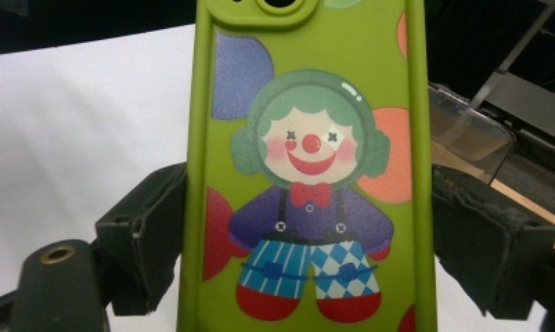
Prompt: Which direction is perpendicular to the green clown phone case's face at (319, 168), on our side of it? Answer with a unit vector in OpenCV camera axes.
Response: x=-0.05, y=-0.12, z=-0.99

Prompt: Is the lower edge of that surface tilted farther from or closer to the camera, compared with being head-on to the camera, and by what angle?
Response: 6° closer

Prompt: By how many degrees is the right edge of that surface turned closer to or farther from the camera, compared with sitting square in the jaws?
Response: 4° closer

